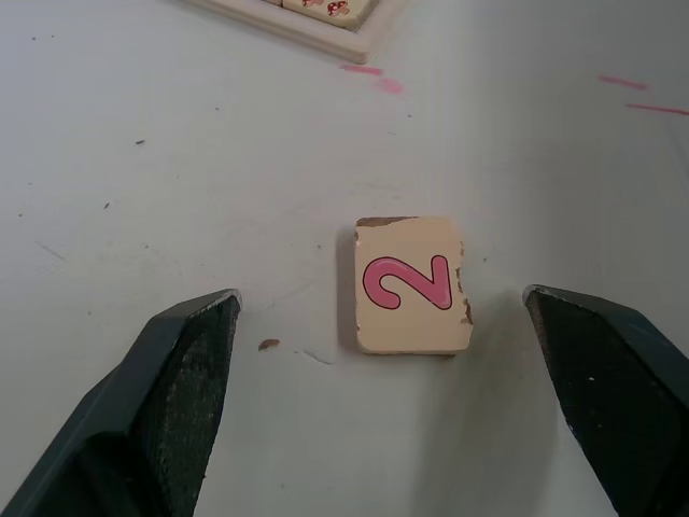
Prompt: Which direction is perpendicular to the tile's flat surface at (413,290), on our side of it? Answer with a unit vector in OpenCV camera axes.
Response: x=0.00, y=-0.36, z=-0.93

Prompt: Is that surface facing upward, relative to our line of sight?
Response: yep

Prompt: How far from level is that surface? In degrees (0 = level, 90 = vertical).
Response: 5 degrees

